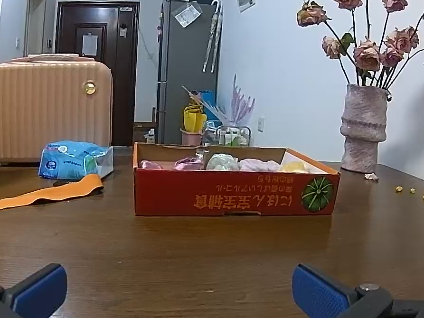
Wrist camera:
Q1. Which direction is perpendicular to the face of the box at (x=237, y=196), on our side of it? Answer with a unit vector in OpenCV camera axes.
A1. x=0.20, y=0.25, z=-0.95

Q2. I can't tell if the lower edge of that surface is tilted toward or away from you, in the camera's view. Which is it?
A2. away

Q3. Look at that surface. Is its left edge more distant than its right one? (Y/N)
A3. N

